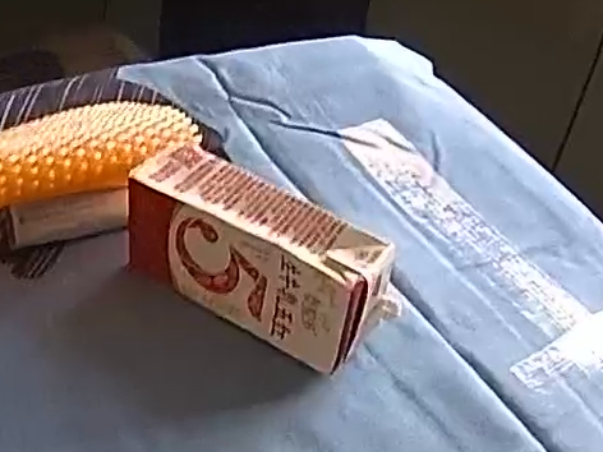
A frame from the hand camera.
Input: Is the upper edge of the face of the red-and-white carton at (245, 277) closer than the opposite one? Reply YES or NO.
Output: YES
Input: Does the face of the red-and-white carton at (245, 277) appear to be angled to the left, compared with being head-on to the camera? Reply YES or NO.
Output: YES
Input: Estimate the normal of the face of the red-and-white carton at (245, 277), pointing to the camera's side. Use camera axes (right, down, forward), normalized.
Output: (-0.50, 0.43, -0.75)
